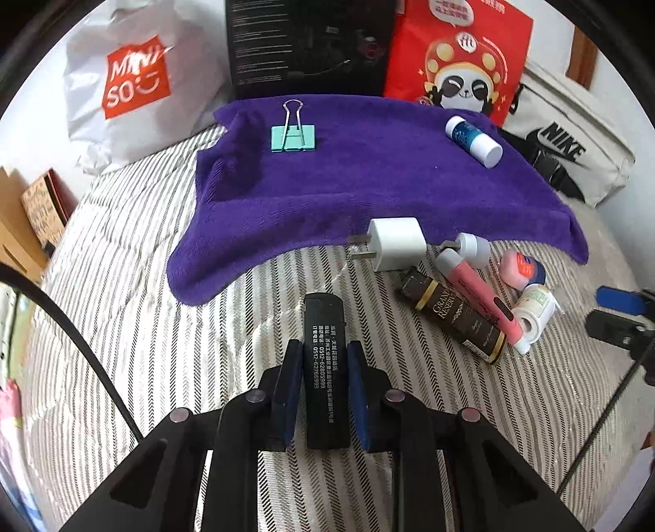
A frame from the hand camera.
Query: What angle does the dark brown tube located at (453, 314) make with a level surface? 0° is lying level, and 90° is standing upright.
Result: 1°
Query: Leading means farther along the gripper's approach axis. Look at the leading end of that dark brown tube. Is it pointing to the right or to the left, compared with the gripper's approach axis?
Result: Left
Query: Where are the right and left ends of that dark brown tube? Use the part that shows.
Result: (500, 356) and (403, 274)
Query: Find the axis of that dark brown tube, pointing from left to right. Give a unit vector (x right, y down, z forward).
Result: [0.73, 0.59, -0.35]
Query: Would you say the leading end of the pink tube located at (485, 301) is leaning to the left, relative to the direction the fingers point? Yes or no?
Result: Yes
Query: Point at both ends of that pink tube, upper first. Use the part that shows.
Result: (438, 256) and (529, 350)
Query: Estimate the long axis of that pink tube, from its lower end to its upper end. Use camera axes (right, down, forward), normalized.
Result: [-0.62, -0.64, 0.46]
